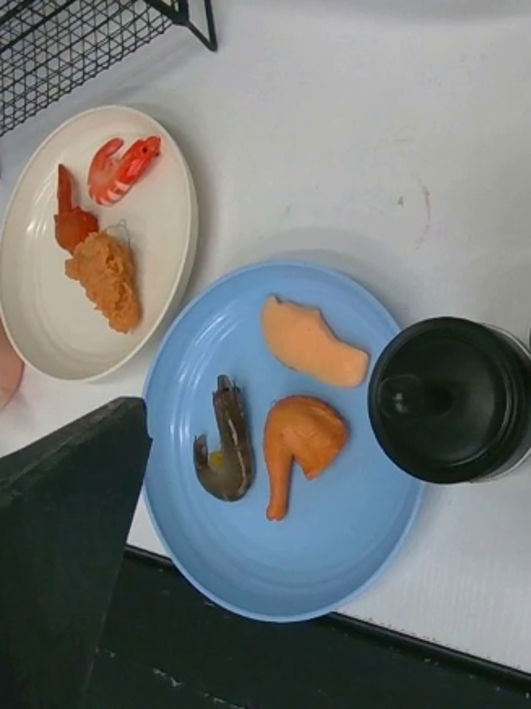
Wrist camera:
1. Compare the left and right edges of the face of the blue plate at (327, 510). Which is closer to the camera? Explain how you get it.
Normal (right, down, forward): [-0.59, -0.10, -0.80]
Result: The right edge
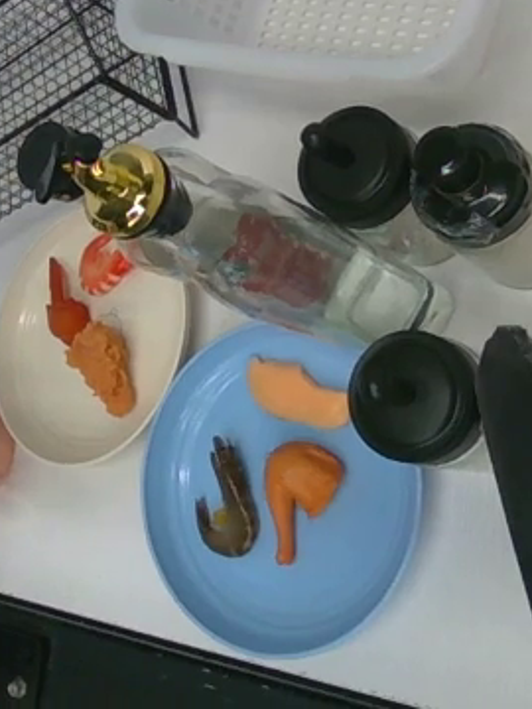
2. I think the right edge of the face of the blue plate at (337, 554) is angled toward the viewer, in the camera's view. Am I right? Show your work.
Normal (right, down, forward): [-0.54, -0.14, -0.83]
Result: Yes
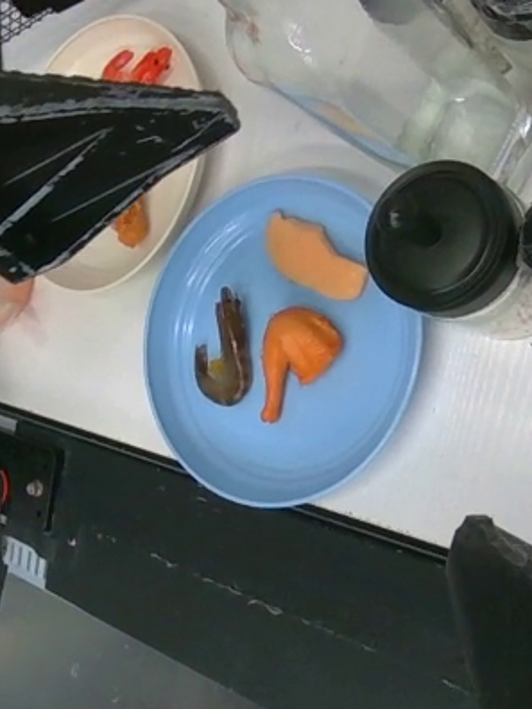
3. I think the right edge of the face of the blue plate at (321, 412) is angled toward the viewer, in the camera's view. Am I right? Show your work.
Normal (right, down, forward): [-0.56, -0.10, -0.82]
Result: Yes
